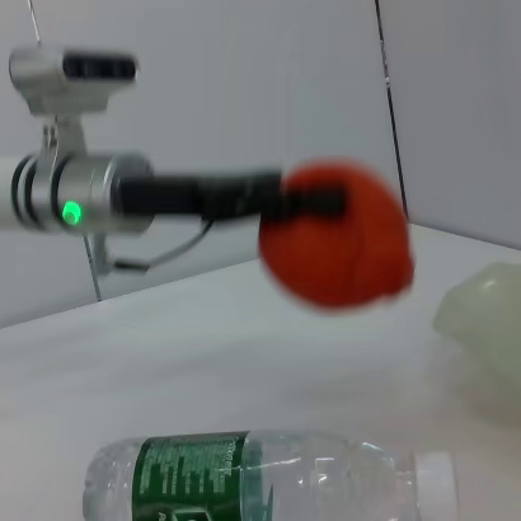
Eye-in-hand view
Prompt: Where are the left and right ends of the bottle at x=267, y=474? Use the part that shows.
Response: x=85, y=469 and x=455, y=480

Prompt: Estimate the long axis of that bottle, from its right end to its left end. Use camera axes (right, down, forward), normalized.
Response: [-1.00, -0.01, 0.01]

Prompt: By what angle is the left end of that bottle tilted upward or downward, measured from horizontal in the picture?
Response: Up by 2 degrees.

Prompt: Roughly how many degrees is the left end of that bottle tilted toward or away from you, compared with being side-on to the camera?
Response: 0 degrees.

